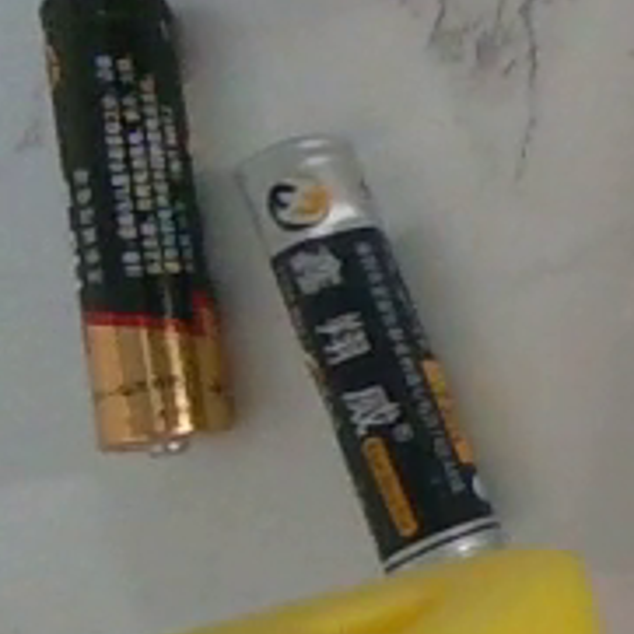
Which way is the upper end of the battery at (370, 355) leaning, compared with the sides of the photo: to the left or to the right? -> left
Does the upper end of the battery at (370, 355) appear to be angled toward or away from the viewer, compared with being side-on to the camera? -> away
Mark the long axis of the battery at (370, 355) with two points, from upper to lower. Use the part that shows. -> (289, 140) and (451, 564)
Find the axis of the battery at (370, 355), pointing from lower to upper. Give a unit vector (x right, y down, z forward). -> [-0.31, -0.91, 0.27]
